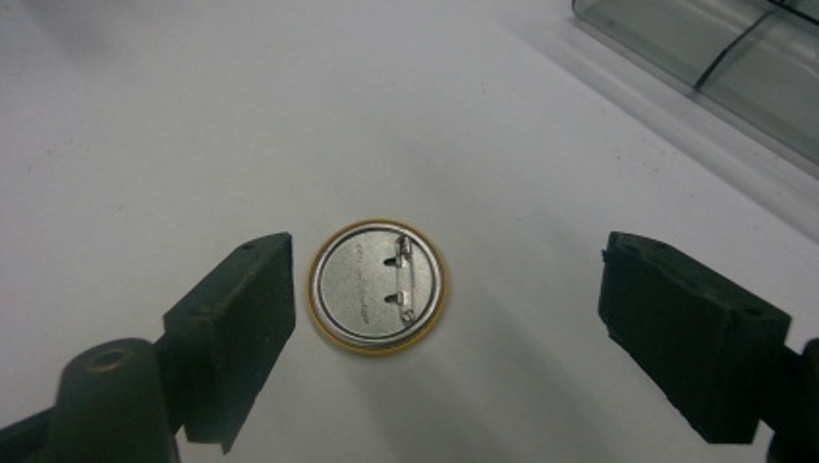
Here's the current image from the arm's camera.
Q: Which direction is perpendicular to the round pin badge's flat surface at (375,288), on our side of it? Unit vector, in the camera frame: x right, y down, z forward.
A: [-0.02, -0.44, -0.90]
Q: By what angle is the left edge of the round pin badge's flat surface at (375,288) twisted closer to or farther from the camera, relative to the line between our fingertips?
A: Farther from the camera by 1 degree
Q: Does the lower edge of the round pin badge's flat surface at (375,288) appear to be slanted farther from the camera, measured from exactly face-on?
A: No
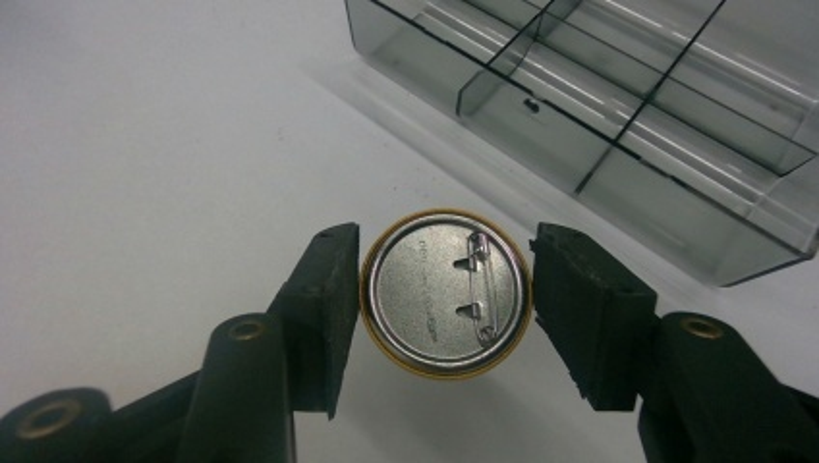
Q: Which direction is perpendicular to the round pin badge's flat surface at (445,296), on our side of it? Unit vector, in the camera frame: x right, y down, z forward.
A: [-0.04, -0.28, -0.96]
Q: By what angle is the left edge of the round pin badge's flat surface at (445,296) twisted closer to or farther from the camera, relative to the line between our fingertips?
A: Farther from the camera by 3 degrees
